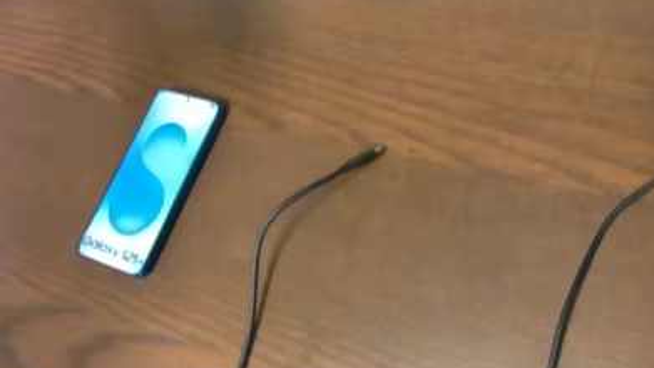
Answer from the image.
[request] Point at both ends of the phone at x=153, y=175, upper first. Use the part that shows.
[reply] x=199, y=89 and x=105, y=266
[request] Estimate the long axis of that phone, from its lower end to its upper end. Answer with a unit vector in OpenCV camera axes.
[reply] x=0.41, y=-0.91, z=0.11
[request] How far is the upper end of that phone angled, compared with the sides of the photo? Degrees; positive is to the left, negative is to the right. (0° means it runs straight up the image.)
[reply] -28
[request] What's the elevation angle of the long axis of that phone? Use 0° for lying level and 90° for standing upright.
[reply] 1°
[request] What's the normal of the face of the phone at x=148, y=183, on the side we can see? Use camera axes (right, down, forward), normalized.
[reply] x=-0.52, y=-0.33, z=-0.79
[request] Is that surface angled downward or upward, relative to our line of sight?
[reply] up
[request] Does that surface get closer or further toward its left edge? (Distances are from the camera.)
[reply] further
